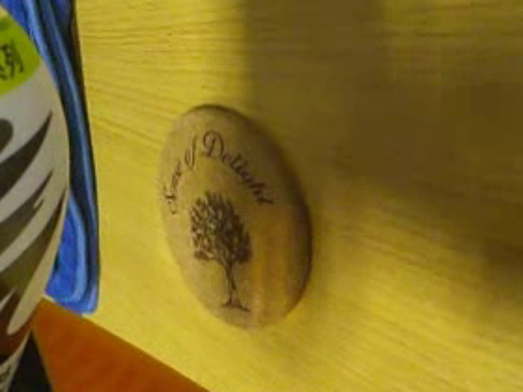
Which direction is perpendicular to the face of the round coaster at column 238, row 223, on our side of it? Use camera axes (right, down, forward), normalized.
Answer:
x=-0.77, y=0.32, z=-0.56
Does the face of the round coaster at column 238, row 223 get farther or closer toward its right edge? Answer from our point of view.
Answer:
Closer
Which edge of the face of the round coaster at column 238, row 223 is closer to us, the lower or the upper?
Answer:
Upper
